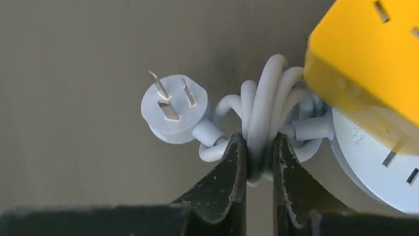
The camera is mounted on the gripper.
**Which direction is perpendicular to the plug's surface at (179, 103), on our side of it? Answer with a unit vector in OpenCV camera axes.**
[-0.31, -0.16, -0.94]

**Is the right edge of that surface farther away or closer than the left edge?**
closer

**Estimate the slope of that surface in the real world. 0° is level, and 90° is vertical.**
14 degrees

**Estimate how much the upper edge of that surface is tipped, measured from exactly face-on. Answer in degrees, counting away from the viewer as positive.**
12

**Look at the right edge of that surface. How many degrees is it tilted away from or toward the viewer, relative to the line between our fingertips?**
toward by 9 degrees

